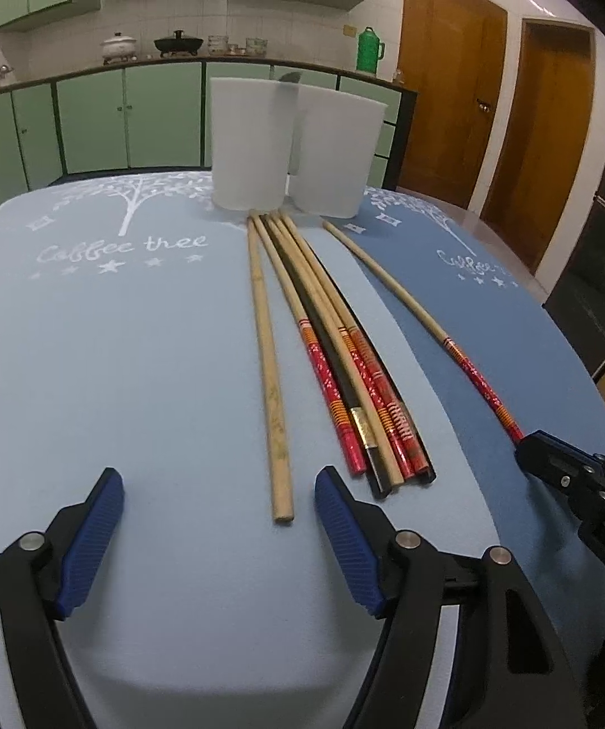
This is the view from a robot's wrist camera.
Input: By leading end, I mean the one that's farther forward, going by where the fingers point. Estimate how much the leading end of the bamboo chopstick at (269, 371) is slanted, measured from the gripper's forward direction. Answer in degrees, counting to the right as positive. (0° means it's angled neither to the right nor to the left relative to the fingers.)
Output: 1
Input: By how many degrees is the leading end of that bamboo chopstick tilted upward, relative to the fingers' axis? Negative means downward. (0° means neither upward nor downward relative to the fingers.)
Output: 36
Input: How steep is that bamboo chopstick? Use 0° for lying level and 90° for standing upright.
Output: 0°
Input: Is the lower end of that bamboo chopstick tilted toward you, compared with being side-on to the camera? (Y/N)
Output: Y
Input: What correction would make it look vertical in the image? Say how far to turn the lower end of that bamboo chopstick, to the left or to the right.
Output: Turn it 7° left
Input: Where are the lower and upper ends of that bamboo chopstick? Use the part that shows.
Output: (284, 522) and (248, 222)
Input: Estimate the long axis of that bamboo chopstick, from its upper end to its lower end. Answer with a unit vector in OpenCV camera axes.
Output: [0.15, 0.75, -0.65]
